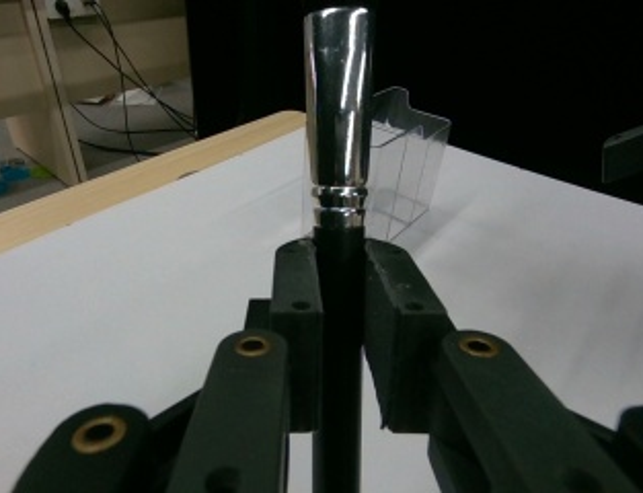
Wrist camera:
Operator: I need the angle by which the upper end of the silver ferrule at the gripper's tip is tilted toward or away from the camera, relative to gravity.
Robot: 27° away from the camera
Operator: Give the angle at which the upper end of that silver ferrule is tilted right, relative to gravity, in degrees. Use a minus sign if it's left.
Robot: -7
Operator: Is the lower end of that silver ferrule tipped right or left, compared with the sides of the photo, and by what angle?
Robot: 0°
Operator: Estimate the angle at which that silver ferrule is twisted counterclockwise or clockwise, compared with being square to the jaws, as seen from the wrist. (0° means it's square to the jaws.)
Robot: 1° counterclockwise
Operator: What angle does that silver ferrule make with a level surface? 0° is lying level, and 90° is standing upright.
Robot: 63°
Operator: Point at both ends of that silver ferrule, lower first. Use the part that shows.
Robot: (x=340, y=227) and (x=341, y=8)
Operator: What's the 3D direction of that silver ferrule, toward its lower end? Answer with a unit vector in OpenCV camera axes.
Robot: x=0.00, y=0.99, z=0.16
